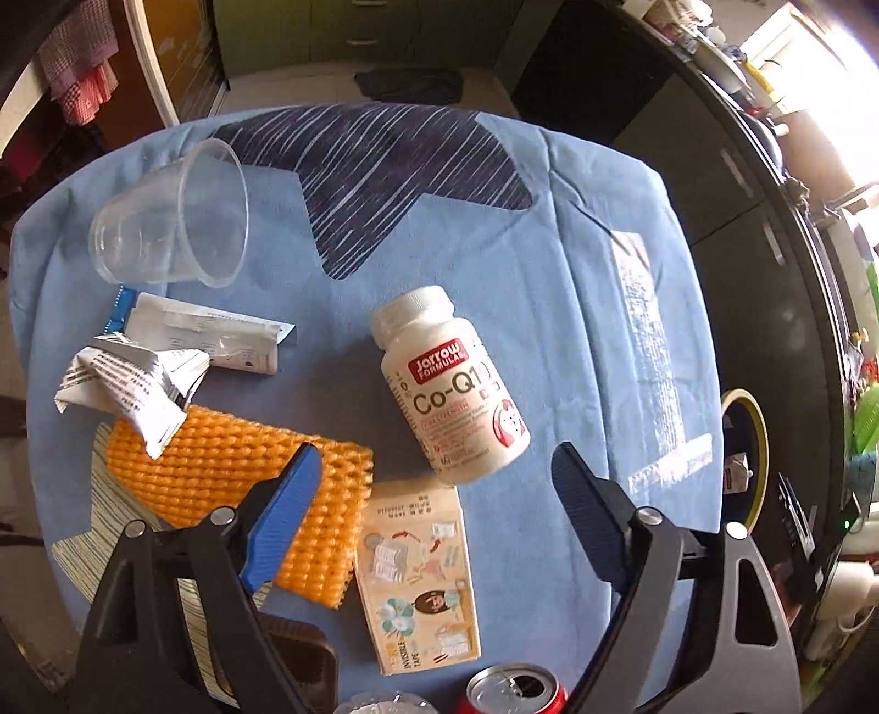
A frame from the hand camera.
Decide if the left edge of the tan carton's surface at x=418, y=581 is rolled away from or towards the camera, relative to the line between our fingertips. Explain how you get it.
Normal (right, down, forward): x=0.20, y=-0.20, z=-0.96
Line between the fingertips: x=1.00, y=0.01, z=0.02
Result: towards the camera

